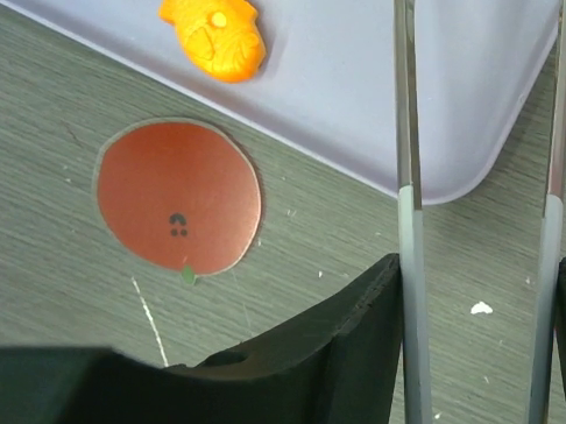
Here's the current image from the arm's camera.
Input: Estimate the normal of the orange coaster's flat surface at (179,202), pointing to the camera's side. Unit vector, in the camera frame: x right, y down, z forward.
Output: (-0.44, 0.15, -0.89)
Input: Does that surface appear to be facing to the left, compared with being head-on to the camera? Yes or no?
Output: Yes.
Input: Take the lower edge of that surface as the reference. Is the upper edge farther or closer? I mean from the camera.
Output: Closer.
